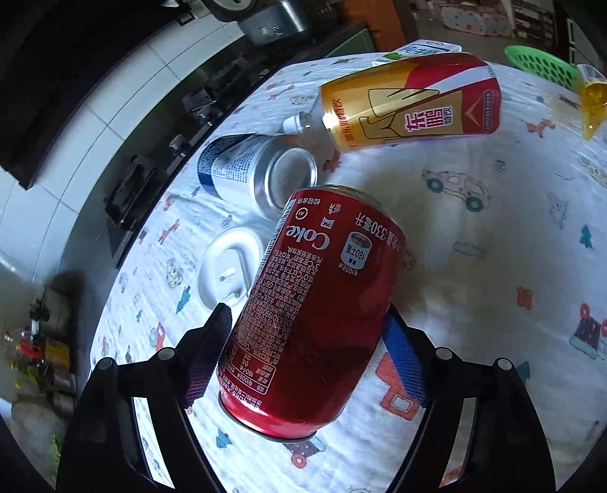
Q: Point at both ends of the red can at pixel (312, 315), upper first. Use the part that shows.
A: (353, 188) and (266, 437)
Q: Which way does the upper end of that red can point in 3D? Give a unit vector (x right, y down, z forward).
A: x=0.33, y=-0.92, z=0.21
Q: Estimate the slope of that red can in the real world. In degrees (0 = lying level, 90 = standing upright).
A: 5°.
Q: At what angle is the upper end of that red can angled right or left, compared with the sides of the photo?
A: Right by 19°.
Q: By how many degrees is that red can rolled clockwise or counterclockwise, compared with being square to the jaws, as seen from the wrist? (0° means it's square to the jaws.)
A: Clockwise by 21°.
